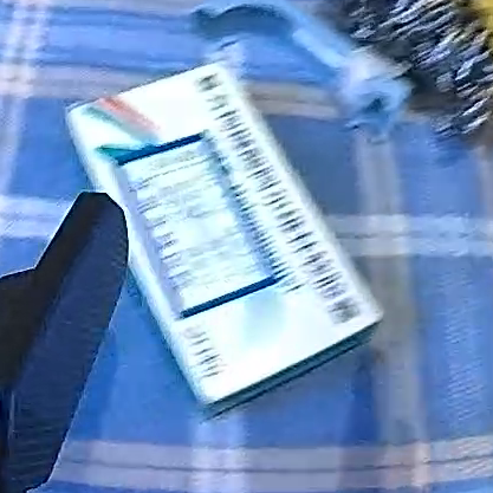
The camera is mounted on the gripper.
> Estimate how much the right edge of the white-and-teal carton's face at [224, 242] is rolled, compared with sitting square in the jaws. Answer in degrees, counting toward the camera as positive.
-10
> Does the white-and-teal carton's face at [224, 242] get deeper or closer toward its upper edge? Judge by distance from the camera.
deeper
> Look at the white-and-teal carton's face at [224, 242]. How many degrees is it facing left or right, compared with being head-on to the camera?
5° right
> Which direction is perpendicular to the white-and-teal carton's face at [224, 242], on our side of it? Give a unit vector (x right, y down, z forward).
[0.11, -0.39, -0.91]
